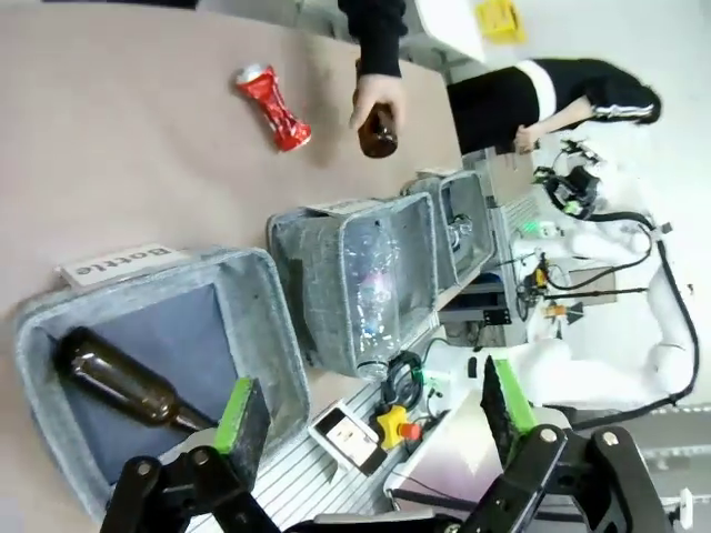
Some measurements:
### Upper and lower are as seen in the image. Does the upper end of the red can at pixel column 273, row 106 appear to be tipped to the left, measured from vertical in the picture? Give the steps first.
Ends: upper column 248, row 64; lower column 298, row 147
Result: Yes

